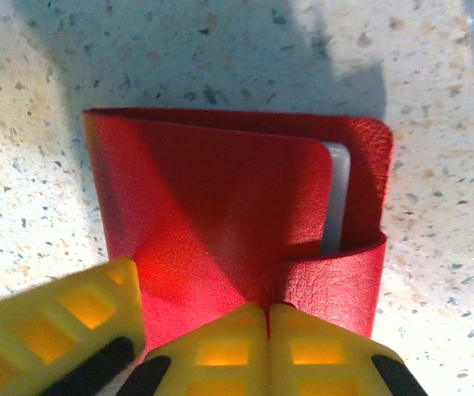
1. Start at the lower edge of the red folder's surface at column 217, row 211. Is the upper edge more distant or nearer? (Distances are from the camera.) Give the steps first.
Normal (right, down, forward): x=-0.28, y=0.34, z=-0.90
Result: Nearer
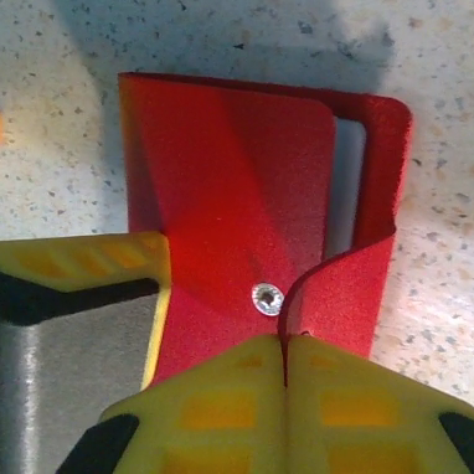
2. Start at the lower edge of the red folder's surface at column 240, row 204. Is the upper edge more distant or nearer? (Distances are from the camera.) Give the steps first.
Normal (right, down, forward): x=-0.55, y=0.32, z=-0.77
Result: Nearer
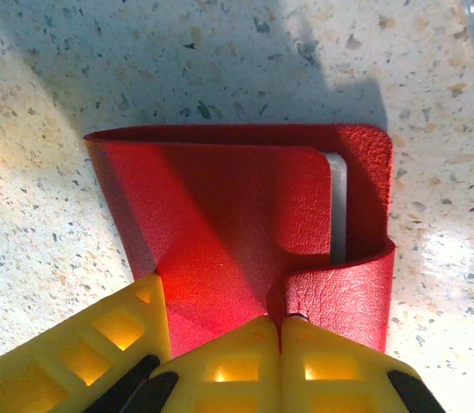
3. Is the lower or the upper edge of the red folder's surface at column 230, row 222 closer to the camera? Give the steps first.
Normal (right, down, forward): x=-0.38, y=0.40, z=-0.83
Result: Upper
